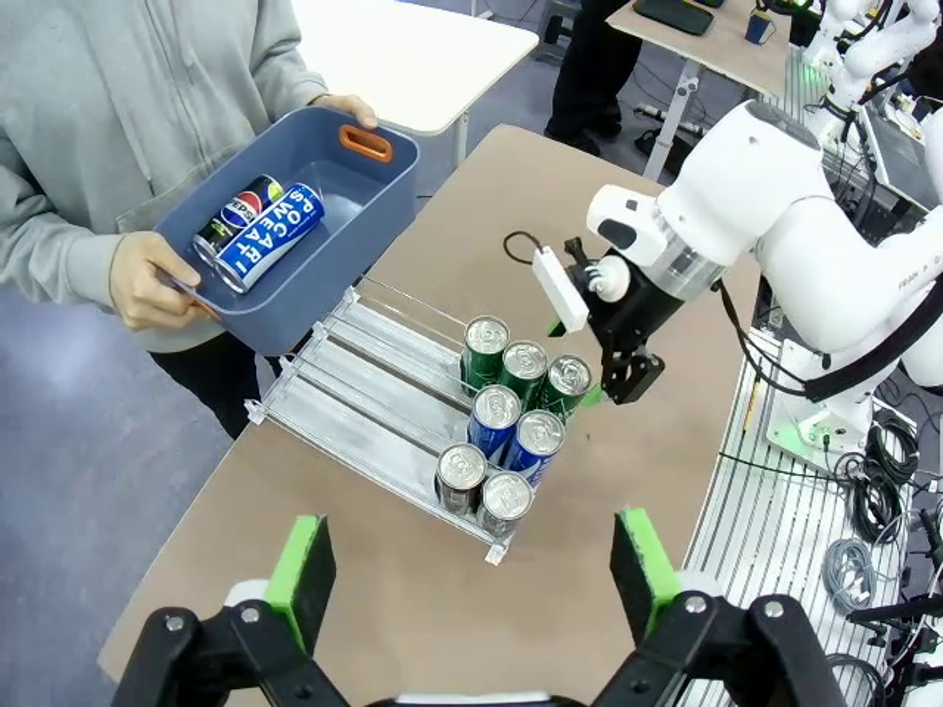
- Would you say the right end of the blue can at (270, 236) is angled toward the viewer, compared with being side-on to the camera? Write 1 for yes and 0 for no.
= 0
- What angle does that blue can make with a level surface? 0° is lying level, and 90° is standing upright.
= 1 degree
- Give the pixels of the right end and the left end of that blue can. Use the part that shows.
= (316, 194) and (224, 280)
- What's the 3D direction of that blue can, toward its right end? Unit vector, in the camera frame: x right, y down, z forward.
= x=0.53, y=-0.72, z=0.44
